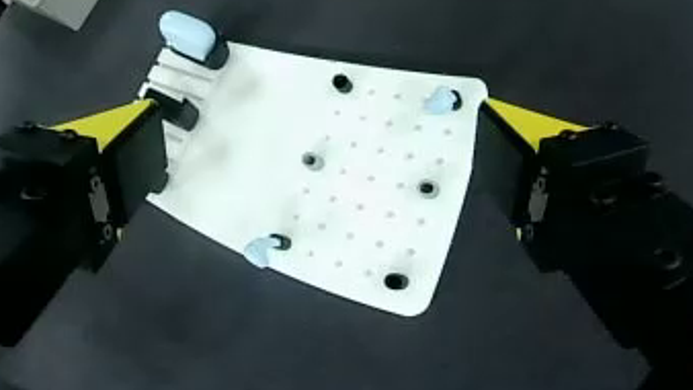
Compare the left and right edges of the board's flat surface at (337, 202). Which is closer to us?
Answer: The right edge
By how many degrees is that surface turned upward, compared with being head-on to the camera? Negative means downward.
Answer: 11
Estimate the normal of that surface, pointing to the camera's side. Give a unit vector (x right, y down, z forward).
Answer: [-0.34, -0.20, -0.92]
